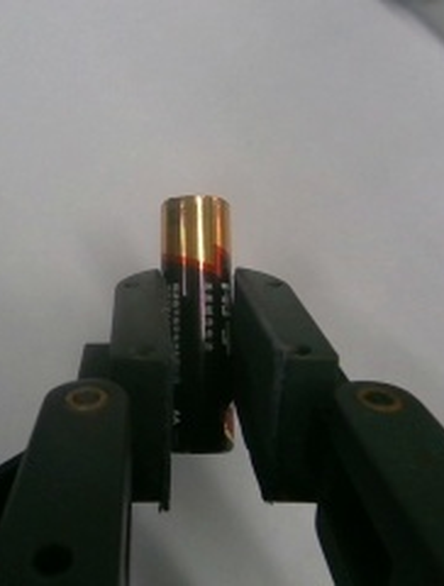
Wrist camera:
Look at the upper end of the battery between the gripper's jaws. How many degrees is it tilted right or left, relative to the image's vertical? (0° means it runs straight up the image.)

3 degrees left

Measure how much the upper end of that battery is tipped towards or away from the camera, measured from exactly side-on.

6 degrees away from the camera

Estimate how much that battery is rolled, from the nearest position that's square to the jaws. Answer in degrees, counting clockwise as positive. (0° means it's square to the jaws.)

-2

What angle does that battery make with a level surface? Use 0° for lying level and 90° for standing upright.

8 degrees

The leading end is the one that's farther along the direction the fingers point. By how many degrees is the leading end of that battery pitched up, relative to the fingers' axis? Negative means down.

63

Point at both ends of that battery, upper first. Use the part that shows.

(194, 197) and (205, 452)

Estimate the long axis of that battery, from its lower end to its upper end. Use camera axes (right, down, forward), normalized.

[-0.05, -0.99, 0.15]

